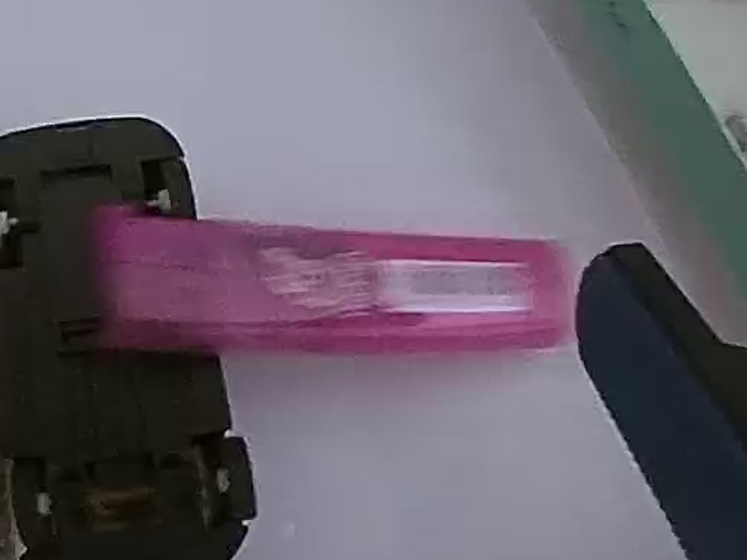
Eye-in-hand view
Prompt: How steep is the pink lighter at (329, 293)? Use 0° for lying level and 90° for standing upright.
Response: 19 deg

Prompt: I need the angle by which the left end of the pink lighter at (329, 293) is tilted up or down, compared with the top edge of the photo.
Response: up by 1 deg

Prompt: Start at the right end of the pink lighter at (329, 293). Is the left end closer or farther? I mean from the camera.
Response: closer

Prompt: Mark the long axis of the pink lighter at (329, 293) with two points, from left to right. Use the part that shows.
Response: (87, 282) and (570, 290)

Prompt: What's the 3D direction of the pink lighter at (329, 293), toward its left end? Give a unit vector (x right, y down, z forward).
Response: [-0.88, -0.02, -0.48]

